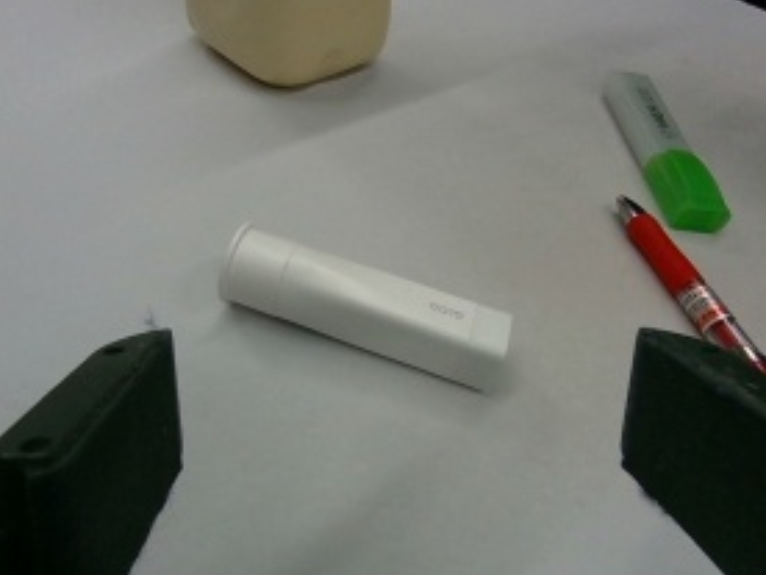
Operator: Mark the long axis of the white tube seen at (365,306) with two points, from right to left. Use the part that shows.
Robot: (505,354) and (226,258)
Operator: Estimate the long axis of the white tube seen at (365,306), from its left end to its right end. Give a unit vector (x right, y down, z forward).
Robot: [0.95, 0.33, -0.03]
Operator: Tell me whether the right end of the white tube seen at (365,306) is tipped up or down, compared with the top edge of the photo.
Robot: Down
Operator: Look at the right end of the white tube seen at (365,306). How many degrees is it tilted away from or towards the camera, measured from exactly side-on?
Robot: Towards the camera by 3°
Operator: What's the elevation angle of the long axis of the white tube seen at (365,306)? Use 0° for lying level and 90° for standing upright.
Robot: 3°
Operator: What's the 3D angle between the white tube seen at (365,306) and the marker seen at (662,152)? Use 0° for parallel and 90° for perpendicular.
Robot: 74°
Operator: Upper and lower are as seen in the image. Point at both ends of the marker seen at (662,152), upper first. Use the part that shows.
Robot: (616,70) and (708,235)
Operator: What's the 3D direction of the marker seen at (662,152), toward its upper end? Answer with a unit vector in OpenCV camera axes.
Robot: [-0.02, -0.72, 0.69]
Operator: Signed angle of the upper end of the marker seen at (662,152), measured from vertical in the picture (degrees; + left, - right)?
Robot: 29
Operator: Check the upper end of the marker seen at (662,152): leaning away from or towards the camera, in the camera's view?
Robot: Away from the camera
